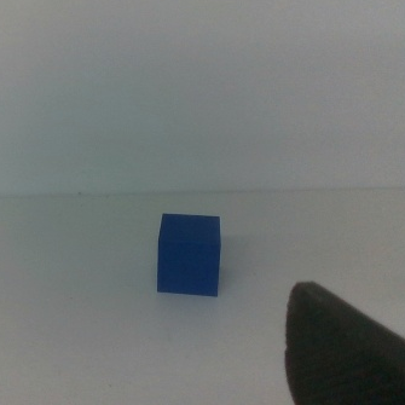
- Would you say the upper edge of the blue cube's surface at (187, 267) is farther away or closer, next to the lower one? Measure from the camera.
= closer
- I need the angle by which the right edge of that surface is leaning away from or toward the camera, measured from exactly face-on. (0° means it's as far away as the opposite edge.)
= toward by 6°
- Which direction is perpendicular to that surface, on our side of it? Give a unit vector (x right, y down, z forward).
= x=-0.06, y=0.42, z=-0.91
